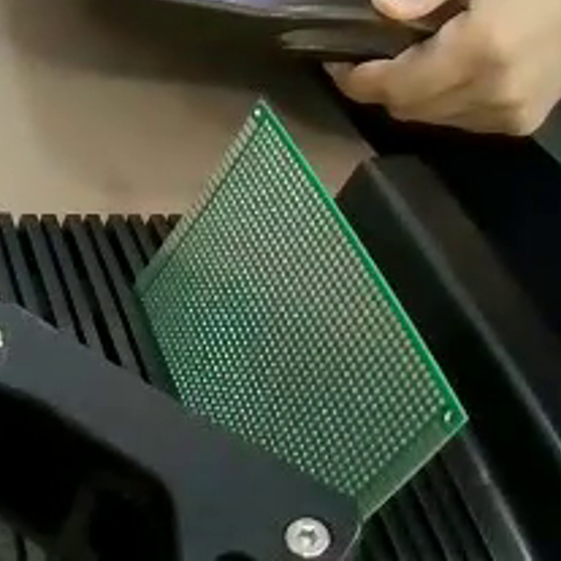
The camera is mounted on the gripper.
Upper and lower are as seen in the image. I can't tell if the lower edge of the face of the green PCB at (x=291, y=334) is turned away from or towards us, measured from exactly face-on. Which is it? Towards us.
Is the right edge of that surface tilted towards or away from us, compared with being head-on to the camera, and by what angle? Towards us by 46°.
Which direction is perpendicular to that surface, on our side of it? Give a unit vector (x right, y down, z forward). x=-0.73, y=-0.14, z=-0.67
